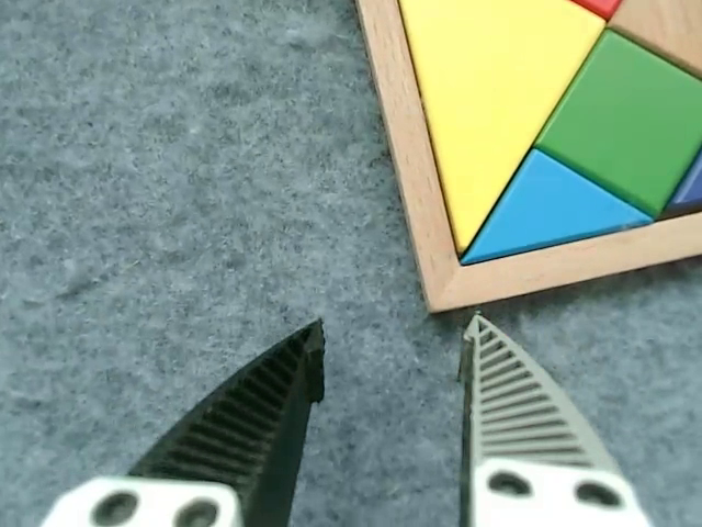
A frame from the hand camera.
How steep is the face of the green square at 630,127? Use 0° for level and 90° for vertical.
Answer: 0°
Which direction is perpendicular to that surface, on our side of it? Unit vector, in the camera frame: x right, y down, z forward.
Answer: (-0.08, -0.06, -0.99)
